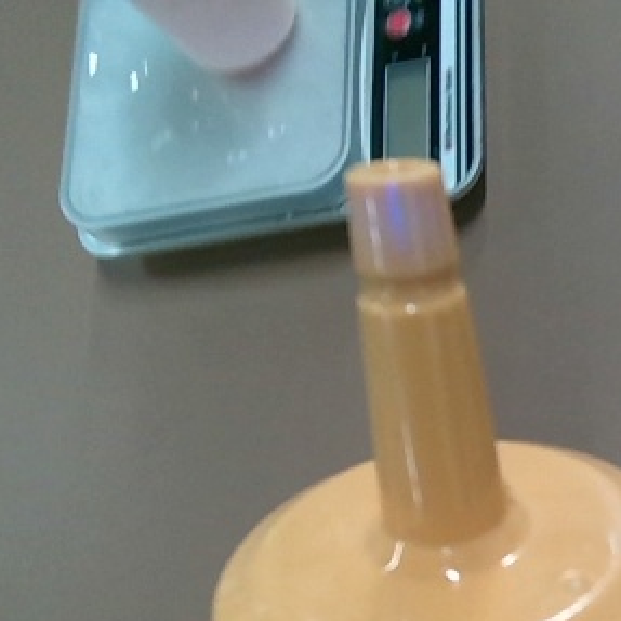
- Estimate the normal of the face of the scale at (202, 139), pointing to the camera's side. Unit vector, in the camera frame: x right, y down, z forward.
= (-0.46, -0.40, -0.79)
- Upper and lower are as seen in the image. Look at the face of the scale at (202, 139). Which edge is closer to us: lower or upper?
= Lower
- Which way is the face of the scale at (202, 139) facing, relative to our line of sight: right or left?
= Left
